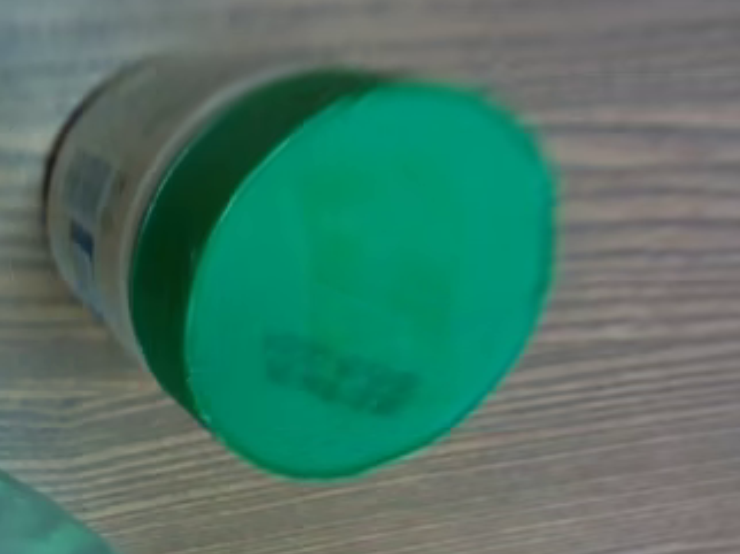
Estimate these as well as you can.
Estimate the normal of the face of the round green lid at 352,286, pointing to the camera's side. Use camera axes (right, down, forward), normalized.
[0.61, 0.26, -0.75]
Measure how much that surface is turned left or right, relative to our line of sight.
Right by 38°.
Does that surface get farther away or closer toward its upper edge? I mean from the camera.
Closer.
